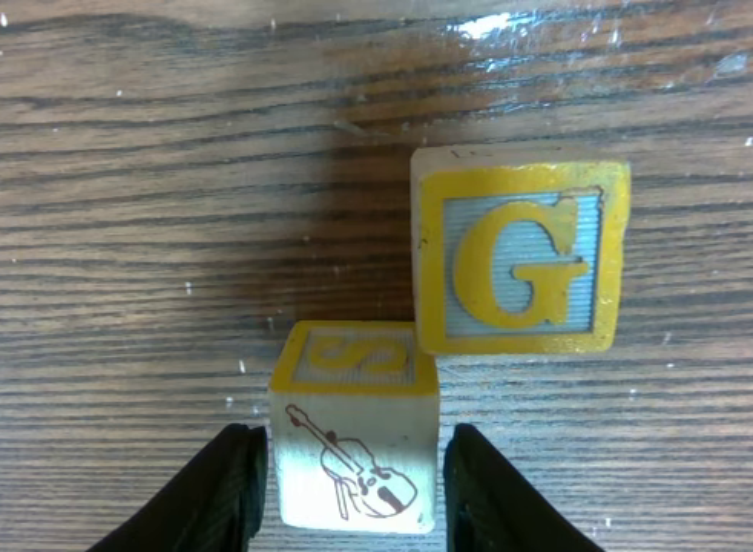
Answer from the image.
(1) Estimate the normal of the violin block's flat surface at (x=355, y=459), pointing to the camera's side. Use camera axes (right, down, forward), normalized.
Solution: [-0.02, 0.29, -0.96]
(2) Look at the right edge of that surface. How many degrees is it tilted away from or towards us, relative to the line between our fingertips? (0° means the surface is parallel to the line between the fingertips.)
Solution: towards us by 5 degrees
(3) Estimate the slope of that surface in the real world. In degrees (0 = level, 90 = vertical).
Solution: 2 degrees
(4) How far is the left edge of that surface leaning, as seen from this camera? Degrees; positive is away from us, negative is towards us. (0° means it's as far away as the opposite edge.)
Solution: 5
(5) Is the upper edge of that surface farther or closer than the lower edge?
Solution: closer
